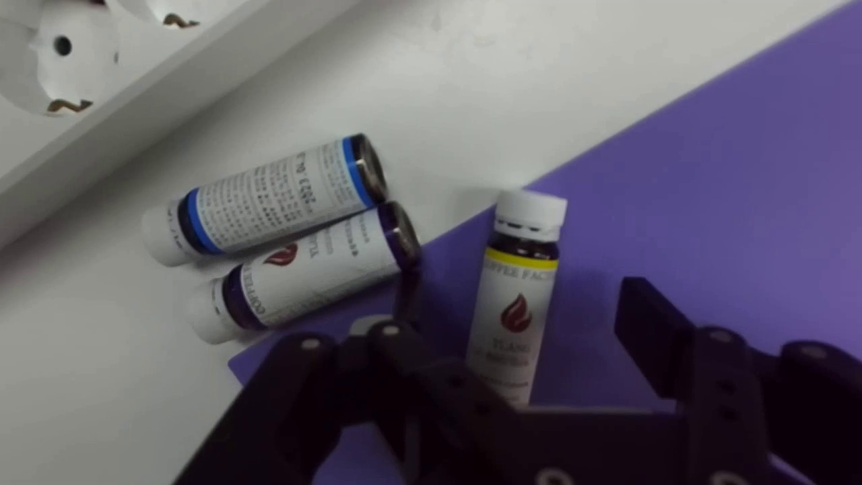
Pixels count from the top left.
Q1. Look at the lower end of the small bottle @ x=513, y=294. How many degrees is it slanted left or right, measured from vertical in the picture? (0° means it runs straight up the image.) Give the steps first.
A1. Ends: lower x=494, y=401; upper x=532, y=191
Result: 10° left.

